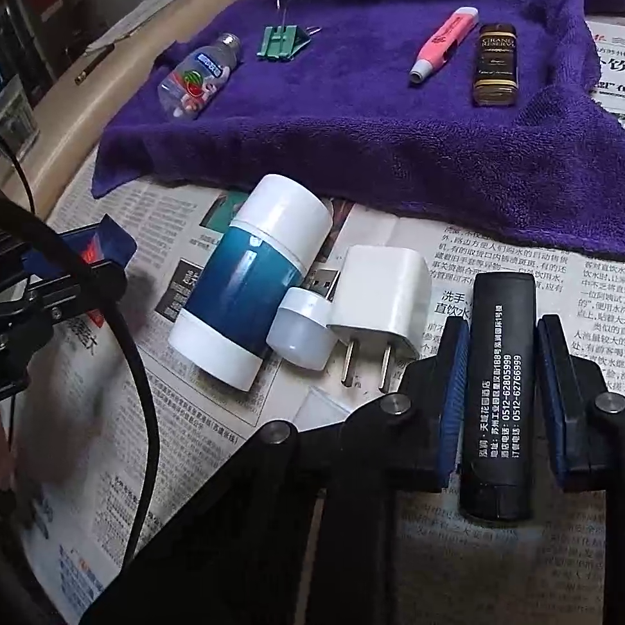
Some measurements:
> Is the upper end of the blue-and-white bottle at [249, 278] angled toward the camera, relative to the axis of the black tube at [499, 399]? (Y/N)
Y
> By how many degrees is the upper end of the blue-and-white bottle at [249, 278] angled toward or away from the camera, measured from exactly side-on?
away by 6 deg
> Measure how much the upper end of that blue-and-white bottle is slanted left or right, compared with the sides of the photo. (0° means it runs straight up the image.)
right by 27 deg
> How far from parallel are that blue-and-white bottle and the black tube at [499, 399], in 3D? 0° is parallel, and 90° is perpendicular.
16 deg
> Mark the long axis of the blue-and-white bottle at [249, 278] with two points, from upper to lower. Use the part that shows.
[302, 186] and [206, 374]
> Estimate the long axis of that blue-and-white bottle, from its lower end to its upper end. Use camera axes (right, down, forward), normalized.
(0.44, -0.89, 0.10)
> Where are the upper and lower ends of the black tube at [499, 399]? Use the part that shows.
[505, 271] and [493, 525]
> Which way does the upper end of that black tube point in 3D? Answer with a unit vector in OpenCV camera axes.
(0.26, -0.92, 0.31)
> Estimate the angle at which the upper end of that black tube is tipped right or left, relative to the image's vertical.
right by 3 deg
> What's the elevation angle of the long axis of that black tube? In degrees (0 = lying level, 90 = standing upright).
0 deg
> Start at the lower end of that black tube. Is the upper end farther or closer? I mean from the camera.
farther
